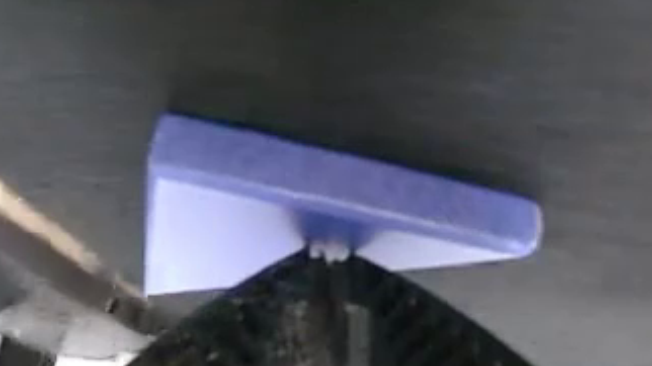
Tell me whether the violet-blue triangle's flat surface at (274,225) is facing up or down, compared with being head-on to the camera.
Down
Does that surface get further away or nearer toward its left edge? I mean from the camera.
Further away
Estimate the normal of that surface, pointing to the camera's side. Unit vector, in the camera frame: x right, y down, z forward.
x=-0.14, y=0.91, z=-0.38
